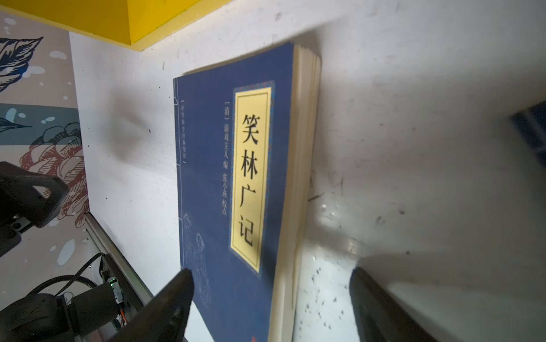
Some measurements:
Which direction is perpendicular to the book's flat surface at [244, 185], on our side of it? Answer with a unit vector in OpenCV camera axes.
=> (-0.67, 0.09, -0.73)
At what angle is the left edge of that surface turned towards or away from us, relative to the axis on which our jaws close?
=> away from us by 43°
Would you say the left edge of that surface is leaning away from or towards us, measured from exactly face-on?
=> away from us
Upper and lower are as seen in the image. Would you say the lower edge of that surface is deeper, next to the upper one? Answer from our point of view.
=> yes
